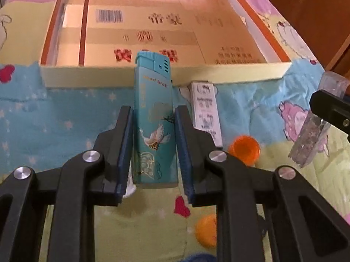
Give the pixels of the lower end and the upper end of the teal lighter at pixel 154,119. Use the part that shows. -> 155,187 and 152,50
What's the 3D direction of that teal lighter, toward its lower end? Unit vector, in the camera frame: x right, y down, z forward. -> [0.06, 0.96, -0.28]
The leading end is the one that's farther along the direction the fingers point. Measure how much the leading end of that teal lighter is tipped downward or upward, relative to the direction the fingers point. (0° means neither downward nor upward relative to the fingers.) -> 39° upward.
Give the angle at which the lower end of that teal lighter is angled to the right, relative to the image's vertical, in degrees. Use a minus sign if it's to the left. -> 1
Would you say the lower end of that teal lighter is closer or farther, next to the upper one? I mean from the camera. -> Closer.
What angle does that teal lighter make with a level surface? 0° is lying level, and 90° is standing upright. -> 10°.
